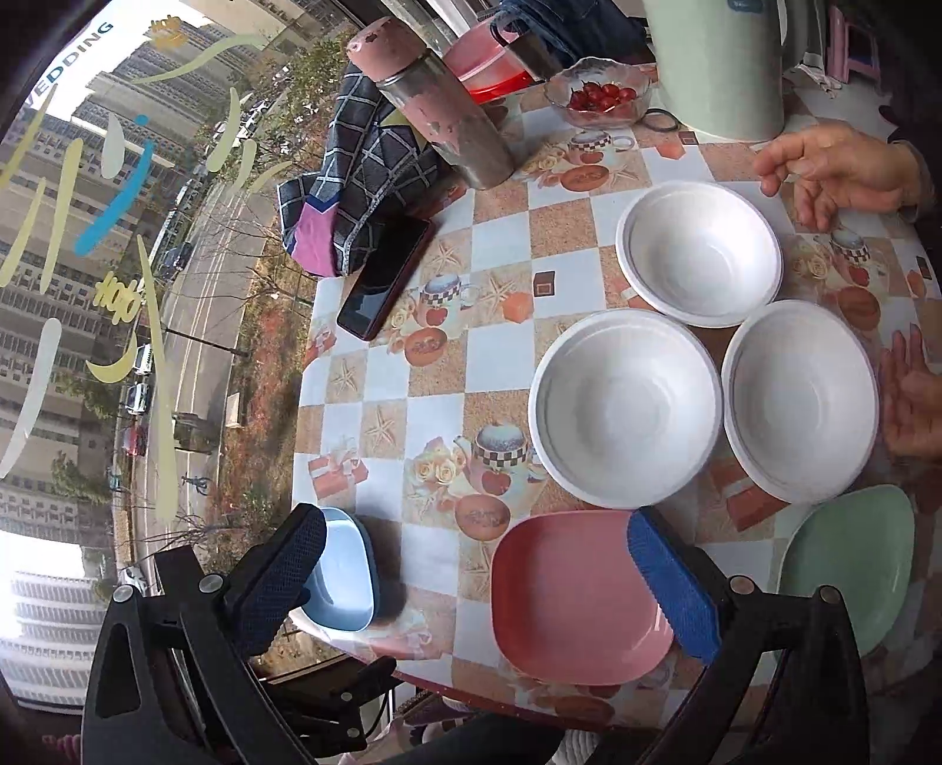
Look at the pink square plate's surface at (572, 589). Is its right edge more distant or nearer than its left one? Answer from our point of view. nearer
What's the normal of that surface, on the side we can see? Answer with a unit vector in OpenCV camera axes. (-0.48, -0.27, -0.84)
